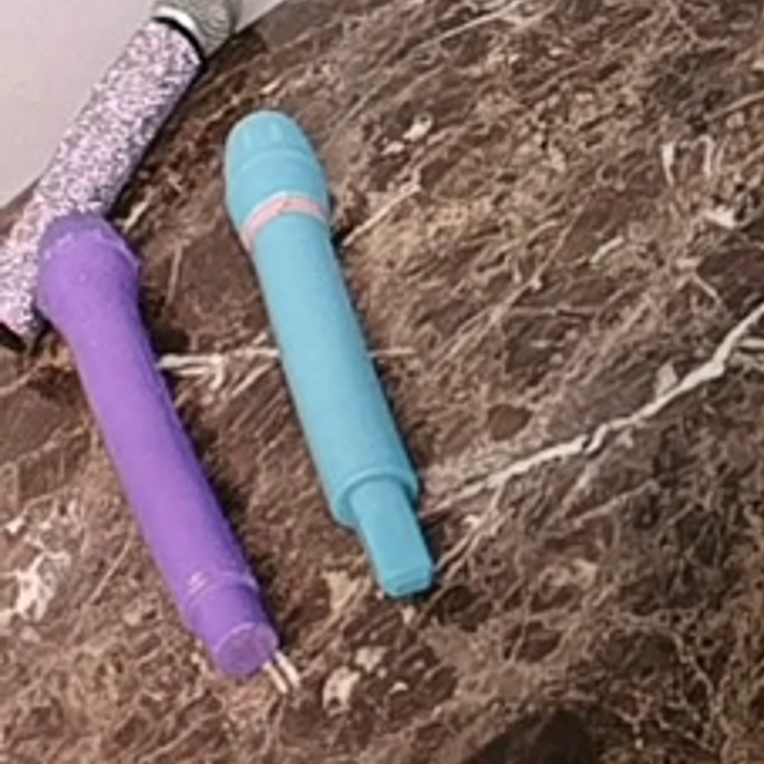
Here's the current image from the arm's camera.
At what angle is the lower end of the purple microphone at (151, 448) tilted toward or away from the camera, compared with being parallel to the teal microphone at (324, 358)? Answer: 5° toward
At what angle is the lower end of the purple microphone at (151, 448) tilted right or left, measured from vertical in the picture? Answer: 22° right
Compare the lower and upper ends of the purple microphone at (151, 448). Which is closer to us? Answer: lower
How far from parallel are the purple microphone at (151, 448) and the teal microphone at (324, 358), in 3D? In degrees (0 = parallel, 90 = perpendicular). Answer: 10°
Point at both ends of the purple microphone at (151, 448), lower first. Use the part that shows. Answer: (256, 671) and (68, 216)
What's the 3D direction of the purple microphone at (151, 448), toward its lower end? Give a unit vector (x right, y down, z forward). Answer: x=0.42, y=0.63, z=-0.65
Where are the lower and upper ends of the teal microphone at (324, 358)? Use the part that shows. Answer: (413, 596) and (257, 113)
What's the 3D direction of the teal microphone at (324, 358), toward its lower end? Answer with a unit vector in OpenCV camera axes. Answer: x=0.28, y=0.73, z=-0.63
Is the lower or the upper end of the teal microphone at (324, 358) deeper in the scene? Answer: upper
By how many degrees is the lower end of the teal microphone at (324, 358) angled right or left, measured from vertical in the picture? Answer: 18° right
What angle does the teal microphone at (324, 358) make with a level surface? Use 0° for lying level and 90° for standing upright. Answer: 4°
